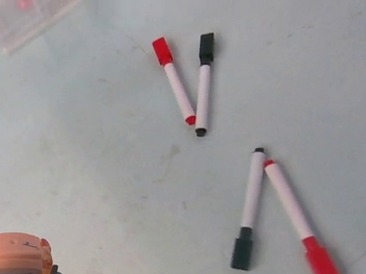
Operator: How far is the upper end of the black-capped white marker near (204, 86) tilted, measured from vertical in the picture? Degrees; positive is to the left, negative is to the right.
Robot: -4
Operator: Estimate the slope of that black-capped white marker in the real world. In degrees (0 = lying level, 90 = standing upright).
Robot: 3°
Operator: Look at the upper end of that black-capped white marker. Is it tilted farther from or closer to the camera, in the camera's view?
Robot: farther from the camera
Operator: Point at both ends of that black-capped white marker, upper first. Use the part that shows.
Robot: (207, 33) and (201, 136)
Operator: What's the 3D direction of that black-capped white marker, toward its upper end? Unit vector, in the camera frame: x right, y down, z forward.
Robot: x=0.03, y=-0.90, z=0.44
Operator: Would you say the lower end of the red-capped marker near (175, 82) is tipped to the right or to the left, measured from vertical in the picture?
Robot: to the right
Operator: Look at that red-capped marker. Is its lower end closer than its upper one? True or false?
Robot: true
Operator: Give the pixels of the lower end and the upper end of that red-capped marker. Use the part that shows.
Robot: (193, 125) and (157, 39)
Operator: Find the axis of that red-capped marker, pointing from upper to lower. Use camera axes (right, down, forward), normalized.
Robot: x=0.33, y=0.81, z=-0.48
